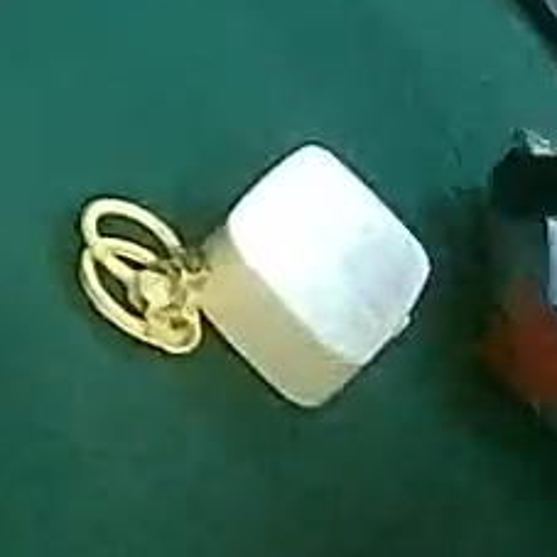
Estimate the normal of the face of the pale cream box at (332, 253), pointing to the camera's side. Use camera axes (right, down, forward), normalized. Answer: [0.52, -0.63, -0.58]
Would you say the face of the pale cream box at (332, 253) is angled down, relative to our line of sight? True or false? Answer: false
